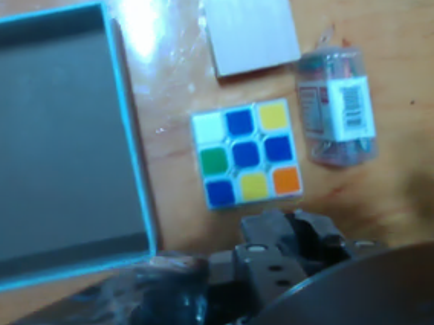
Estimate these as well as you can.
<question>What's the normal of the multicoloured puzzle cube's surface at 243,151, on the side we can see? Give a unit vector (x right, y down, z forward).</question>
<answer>x=0.11, y=0.15, z=-0.98</answer>
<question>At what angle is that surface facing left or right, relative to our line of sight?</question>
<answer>9° right</answer>
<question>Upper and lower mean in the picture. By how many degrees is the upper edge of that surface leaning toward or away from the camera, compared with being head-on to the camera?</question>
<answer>8° toward</answer>
